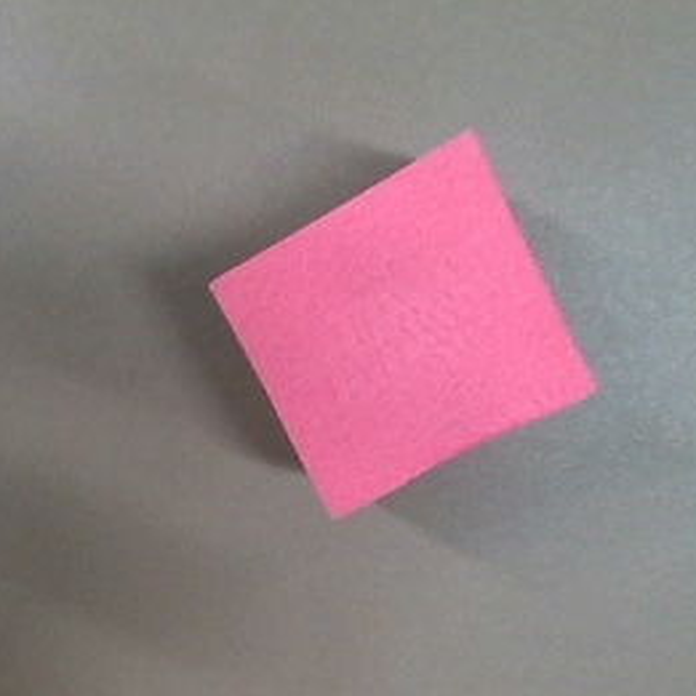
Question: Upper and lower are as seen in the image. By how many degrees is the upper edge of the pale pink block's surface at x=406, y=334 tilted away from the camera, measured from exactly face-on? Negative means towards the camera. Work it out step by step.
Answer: Normal (right, down, forward): x=-0.03, y=0.03, z=-1.00
Result: -1

